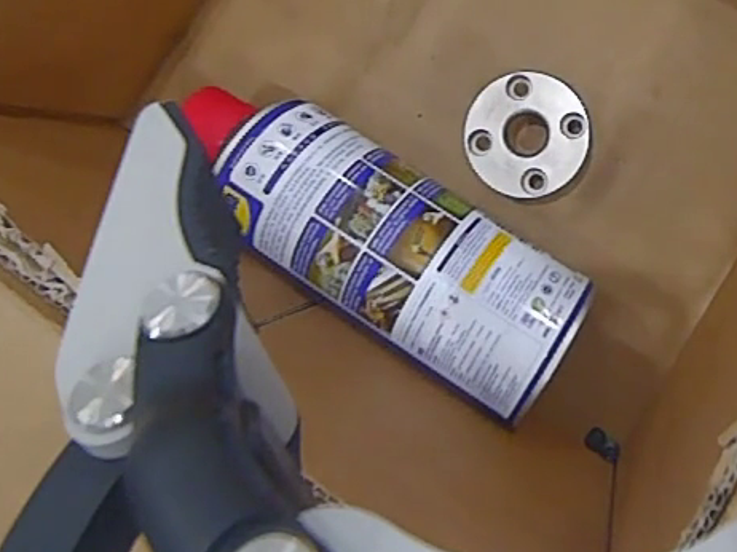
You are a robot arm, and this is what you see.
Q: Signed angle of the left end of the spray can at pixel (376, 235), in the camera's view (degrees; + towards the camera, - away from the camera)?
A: -16
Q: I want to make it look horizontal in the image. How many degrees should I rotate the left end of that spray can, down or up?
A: Turn it 36 degrees down.
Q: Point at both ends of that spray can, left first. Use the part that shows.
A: (186, 96) and (558, 366)
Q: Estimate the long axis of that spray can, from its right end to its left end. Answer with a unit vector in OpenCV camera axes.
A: (-0.78, -0.59, 0.23)
